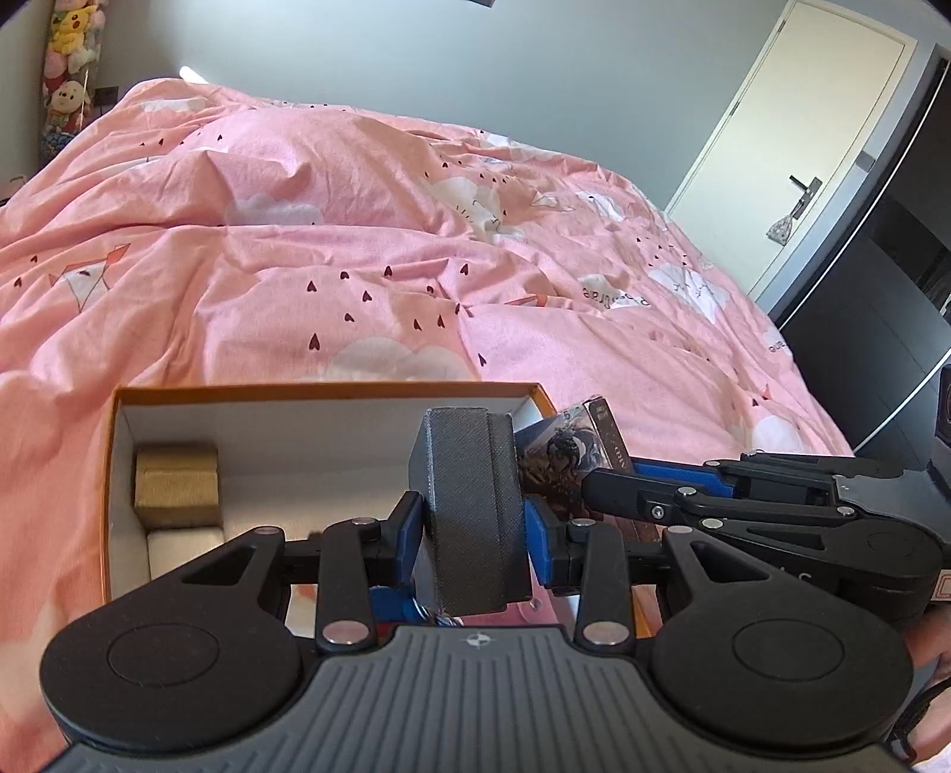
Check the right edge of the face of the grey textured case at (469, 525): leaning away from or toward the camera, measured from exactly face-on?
away from the camera
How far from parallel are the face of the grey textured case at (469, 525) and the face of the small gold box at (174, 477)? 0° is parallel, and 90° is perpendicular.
27 degrees
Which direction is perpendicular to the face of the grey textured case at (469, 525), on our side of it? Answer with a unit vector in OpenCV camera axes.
x=0.23, y=-0.27, z=-0.93
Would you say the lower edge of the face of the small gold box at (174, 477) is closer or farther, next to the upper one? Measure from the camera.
closer
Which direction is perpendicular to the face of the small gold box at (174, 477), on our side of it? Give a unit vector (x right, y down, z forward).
x=0.45, y=-0.59, z=-0.67
